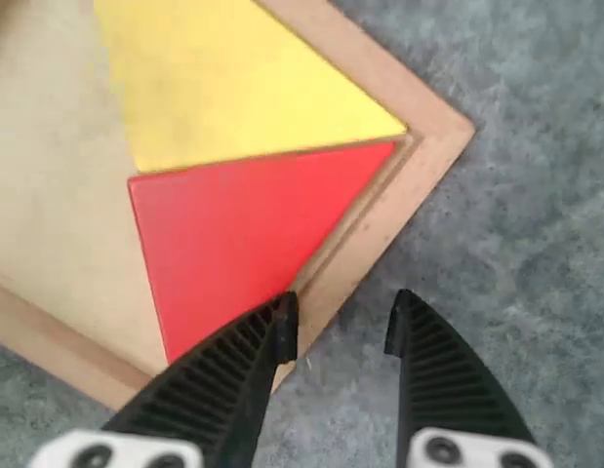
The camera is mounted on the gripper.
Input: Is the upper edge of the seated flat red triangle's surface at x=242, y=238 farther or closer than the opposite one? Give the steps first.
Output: Normal (right, down, forward): (-0.02, 0.24, -0.97)
Result: Closer
